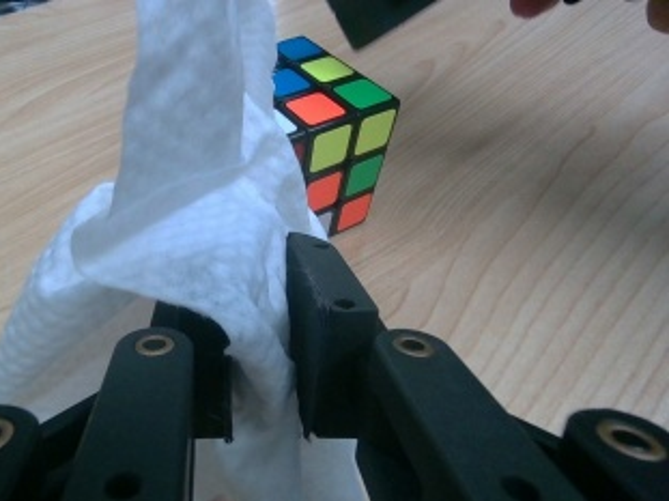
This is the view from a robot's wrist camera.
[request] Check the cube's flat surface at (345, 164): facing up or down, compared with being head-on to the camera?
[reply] down
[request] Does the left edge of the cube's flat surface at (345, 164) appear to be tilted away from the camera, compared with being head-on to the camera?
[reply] nope
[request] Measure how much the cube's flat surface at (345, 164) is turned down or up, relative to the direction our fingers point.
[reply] down by 30°
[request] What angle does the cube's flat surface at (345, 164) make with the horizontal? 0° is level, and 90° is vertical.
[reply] 89°
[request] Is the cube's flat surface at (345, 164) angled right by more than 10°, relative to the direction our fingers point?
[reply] yep
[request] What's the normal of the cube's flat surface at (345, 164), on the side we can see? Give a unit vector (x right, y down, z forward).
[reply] [0.60, 0.65, -0.47]
